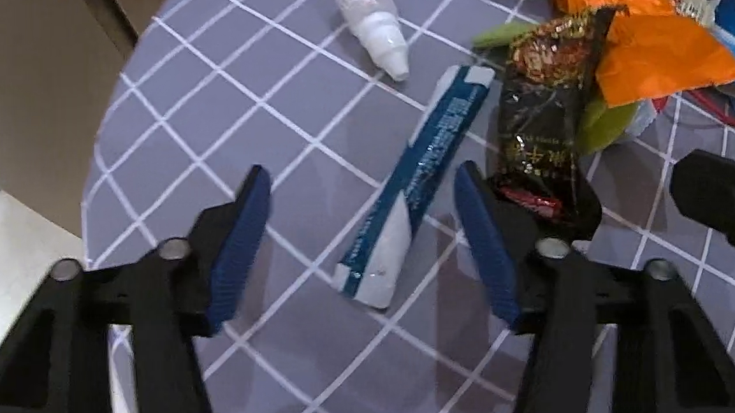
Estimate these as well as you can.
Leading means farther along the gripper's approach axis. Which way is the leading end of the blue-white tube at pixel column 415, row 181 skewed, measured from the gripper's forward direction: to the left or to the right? right
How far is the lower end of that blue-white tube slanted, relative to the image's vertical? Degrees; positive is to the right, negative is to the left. -27
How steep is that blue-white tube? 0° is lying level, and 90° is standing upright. 0 degrees
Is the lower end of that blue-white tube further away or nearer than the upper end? nearer
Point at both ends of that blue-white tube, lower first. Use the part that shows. column 351, row 299 and column 472, row 60
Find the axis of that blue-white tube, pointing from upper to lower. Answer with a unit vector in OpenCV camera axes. [-0.47, 0.84, -0.26]
